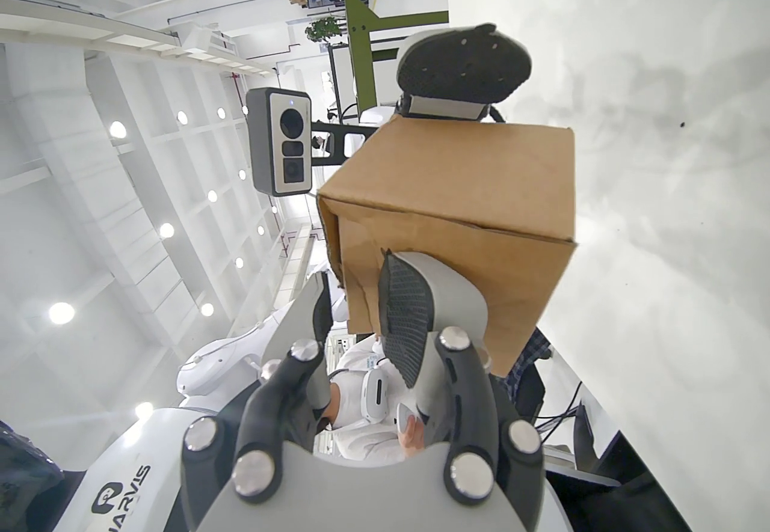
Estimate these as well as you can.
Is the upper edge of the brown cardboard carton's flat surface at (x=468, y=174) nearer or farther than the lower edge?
farther
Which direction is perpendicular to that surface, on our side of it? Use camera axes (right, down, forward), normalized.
(-0.10, -0.63, -0.77)
